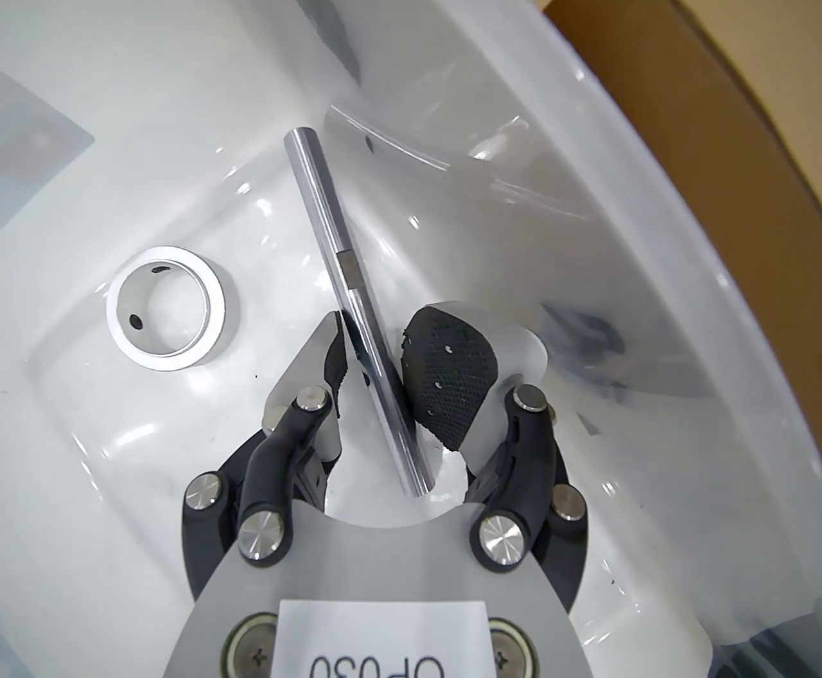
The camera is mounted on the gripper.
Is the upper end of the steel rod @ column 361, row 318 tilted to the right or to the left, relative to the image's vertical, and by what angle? 19° left
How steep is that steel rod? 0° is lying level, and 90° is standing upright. 0°
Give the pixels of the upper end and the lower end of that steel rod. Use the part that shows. column 294, row 128 and column 422, row 495
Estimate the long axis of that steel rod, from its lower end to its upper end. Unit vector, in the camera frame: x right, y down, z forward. (-0.32, -0.94, -0.07)
